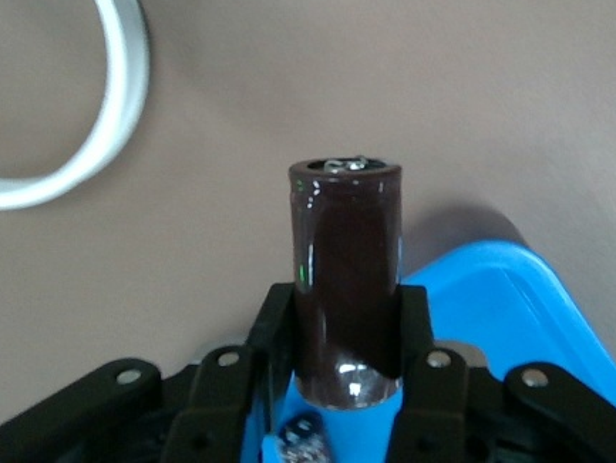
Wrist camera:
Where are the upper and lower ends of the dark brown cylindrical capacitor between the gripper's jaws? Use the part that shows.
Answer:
(x=339, y=159) and (x=354, y=407)
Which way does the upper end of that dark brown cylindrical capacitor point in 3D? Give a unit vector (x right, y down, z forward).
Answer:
x=-0.08, y=-0.96, z=-0.27
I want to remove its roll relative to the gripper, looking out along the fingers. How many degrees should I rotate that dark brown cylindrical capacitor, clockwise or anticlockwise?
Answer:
turn it 2° clockwise
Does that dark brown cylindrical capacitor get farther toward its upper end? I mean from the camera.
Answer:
no
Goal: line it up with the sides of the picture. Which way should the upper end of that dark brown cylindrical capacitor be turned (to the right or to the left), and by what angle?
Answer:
turn it 3° to the right
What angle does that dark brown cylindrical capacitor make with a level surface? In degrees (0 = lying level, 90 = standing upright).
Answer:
7°
